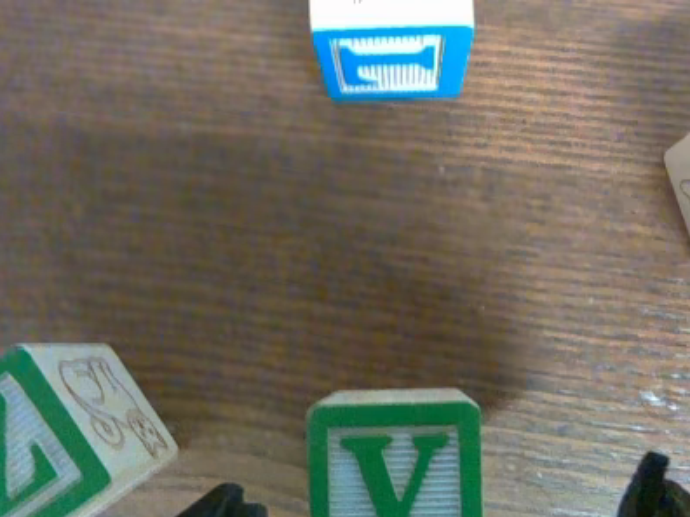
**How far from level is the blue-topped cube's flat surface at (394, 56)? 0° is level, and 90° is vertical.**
90 deg

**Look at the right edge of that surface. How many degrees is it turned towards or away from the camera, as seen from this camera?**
away from the camera by 3 deg

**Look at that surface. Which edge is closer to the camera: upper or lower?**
the upper edge

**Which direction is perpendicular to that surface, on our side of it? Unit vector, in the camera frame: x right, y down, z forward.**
[0.02, 0.98, -0.18]

